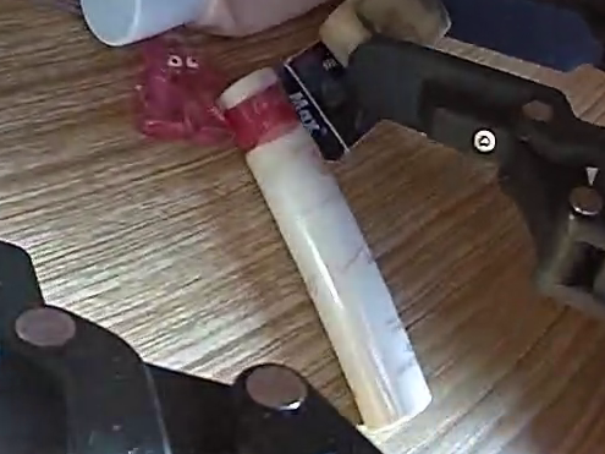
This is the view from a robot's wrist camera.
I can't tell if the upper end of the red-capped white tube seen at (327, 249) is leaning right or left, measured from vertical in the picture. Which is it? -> Left
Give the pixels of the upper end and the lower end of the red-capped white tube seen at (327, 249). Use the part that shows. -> (240, 78) and (400, 423)
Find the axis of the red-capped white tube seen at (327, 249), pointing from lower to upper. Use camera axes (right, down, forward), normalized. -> (-0.47, -0.88, 0.03)
